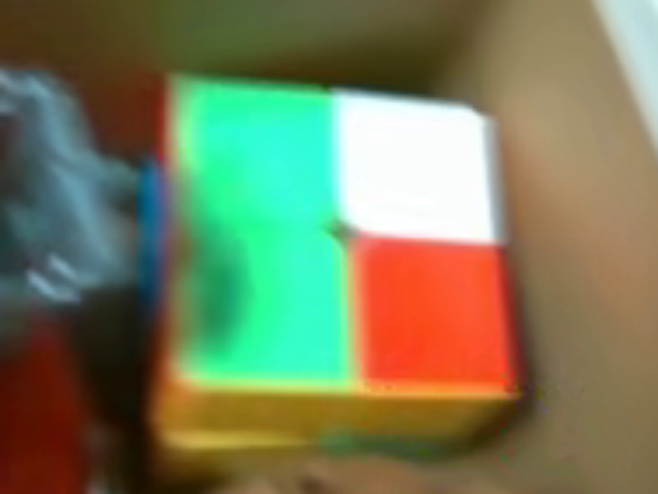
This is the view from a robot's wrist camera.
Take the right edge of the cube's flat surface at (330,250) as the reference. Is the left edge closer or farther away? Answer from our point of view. Closer.
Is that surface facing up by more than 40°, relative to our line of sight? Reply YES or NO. NO
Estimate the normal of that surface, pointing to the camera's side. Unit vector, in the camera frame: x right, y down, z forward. [0.23, -0.41, -0.88]
